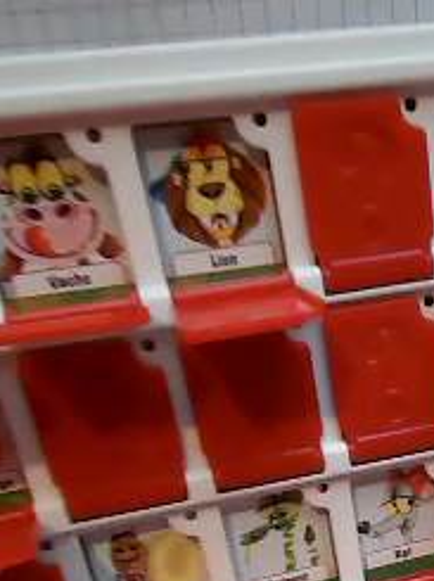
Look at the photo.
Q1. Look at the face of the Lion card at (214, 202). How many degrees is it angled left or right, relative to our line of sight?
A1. 6 degrees right

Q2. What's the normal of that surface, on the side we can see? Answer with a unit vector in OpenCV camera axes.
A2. [0.10, 0.16, -0.98]

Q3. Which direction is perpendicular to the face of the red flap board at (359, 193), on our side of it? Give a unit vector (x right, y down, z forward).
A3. [0.11, 0.11, -0.99]

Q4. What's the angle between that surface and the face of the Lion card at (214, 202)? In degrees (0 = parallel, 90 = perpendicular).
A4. 3 degrees

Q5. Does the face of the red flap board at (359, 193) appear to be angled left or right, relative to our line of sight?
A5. Right

